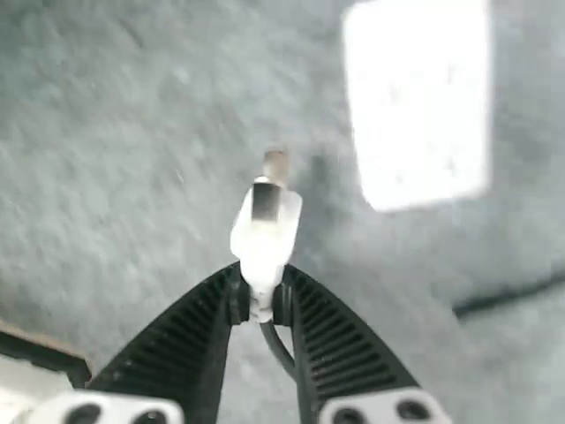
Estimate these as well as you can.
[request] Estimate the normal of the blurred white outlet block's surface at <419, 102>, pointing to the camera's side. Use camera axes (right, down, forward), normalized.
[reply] (-0.06, 0.50, -0.86)
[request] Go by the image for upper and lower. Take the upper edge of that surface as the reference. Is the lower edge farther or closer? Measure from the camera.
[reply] farther
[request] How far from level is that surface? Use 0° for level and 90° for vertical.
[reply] 1 degree
